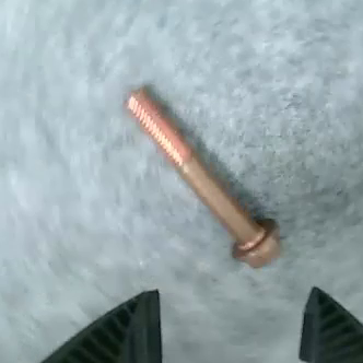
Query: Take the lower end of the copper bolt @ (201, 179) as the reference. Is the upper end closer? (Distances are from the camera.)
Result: yes
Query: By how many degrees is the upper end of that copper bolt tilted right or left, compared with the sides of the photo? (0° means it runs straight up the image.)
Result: 40° left
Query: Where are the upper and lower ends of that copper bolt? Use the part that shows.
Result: (130, 93) and (269, 262)
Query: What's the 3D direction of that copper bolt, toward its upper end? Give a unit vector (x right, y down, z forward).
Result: x=-0.63, y=-0.74, z=-0.22
